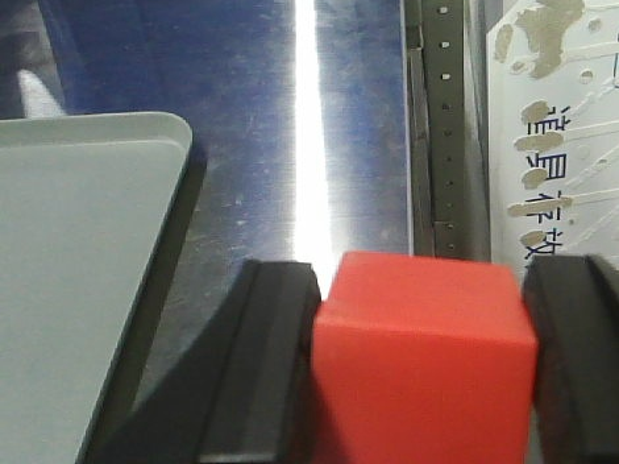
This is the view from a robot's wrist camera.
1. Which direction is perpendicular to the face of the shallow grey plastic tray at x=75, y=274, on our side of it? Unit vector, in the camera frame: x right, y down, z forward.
(-0.17, -0.62, -0.76)
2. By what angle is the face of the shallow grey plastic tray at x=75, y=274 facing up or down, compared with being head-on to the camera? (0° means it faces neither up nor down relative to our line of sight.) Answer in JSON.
{"direction": "up", "degrees": 40}
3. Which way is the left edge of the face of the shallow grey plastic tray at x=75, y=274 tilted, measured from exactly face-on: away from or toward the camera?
Away.
